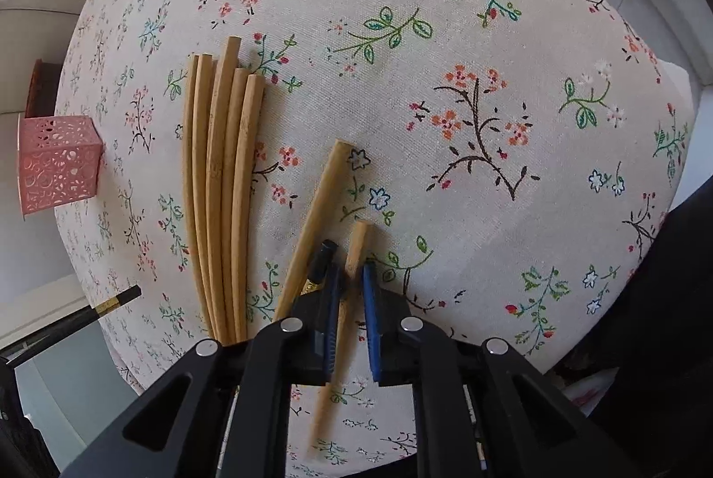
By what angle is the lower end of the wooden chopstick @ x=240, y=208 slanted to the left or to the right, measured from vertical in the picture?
left by 3 deg
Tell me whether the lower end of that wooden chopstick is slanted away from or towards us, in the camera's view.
away
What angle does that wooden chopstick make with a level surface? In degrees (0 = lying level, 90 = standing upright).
2 deg
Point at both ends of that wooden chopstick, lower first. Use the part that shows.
x=241, y=341 and x=257, y=74
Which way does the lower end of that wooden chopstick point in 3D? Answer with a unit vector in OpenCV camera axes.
(-0.19, 0.90, 0.38)
